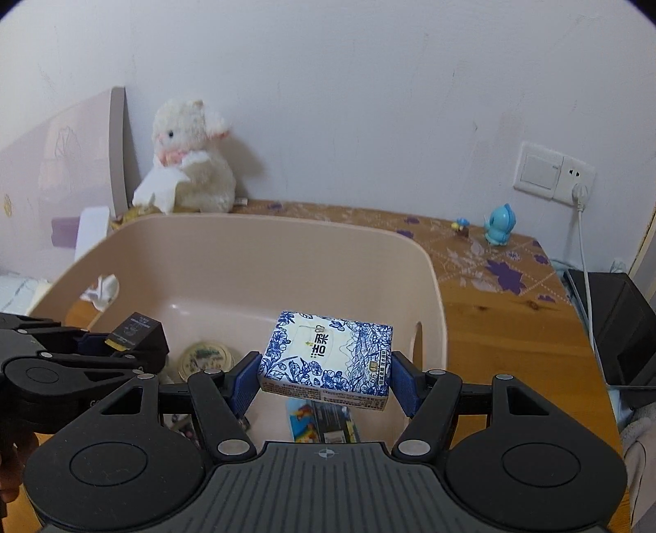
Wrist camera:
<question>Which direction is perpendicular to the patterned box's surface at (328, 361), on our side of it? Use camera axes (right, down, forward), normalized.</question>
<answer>x=-0.01, y=-0.73, z=-0.68</answer>
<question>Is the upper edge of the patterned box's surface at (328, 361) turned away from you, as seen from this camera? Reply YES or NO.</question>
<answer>YES</answer>
